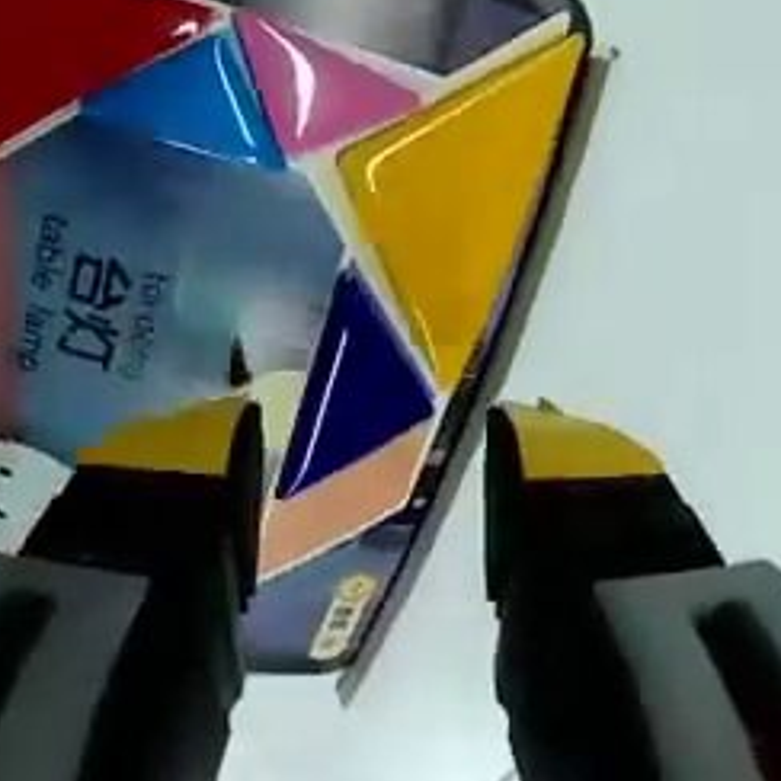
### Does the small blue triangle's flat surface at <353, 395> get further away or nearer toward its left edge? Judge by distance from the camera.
Nearer.

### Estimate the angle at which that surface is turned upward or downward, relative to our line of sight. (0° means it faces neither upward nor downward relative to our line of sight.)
30° down.

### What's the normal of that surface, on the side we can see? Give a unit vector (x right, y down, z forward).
(0.30, 0.48, -0.82)

